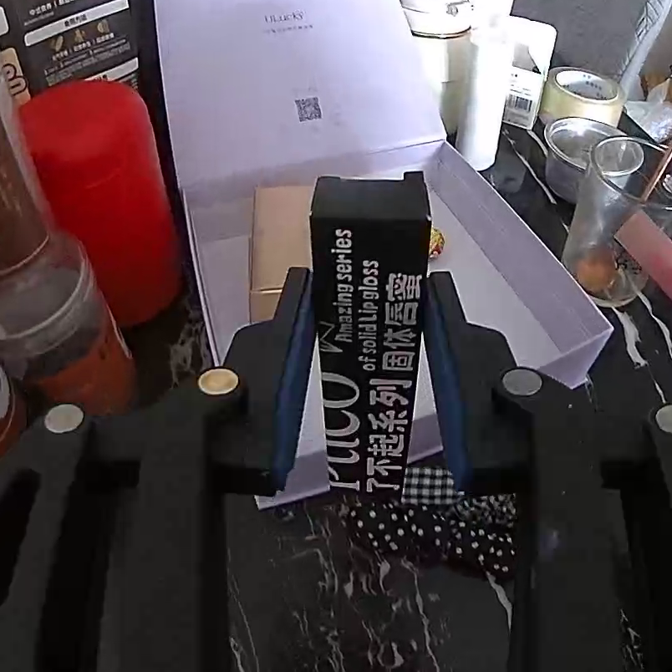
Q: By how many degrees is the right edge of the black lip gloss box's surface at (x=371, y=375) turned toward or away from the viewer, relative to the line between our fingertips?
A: 2° toward the viewer
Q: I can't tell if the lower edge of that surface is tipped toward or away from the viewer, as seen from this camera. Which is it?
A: Away from the viewer
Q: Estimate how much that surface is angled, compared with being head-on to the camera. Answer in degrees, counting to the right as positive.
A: -1
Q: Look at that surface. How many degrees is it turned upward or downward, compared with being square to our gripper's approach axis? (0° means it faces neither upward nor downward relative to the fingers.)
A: 8° downward
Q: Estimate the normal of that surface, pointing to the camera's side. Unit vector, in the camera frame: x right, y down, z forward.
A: x=-0.07, y=0.69, z=-0.72
